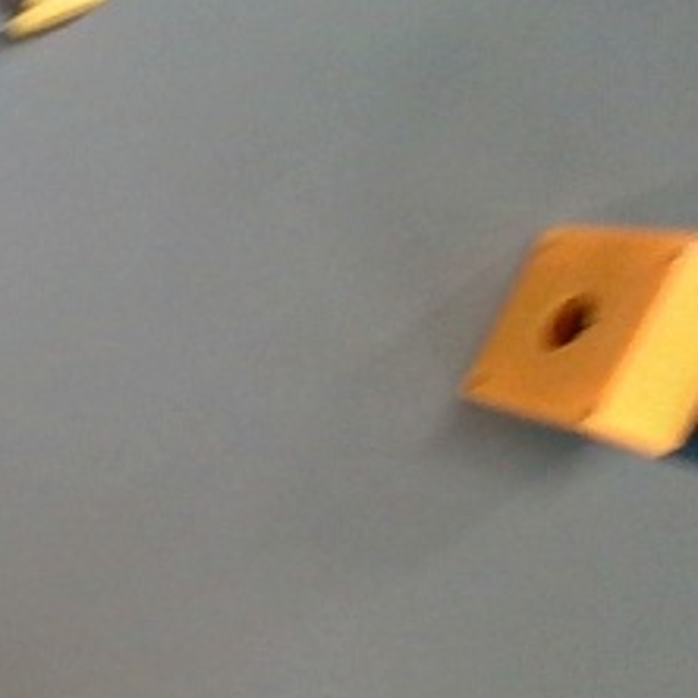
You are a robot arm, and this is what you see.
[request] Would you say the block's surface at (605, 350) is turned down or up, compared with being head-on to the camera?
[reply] up
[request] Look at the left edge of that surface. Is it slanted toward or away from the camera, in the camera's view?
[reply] away
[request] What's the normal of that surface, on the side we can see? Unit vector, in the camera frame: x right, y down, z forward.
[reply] [-0.79, -0.35, -0.50]
